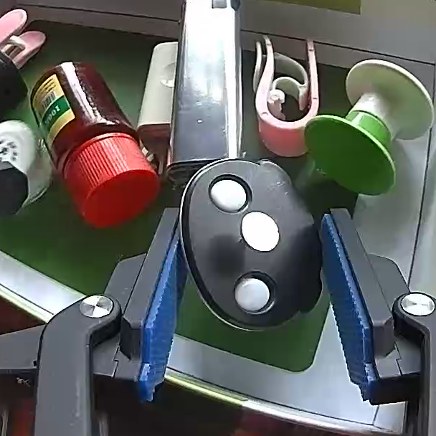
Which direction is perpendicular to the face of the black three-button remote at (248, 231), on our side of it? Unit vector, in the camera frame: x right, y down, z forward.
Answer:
x=0.20, y=-0.29, z=-0.93
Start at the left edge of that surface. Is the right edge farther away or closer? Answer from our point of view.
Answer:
Farther away.
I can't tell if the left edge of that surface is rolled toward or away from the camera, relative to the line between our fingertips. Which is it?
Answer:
Toward.
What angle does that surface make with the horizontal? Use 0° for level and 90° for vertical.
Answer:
21 degrees.
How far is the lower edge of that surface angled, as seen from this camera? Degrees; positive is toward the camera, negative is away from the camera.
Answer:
16
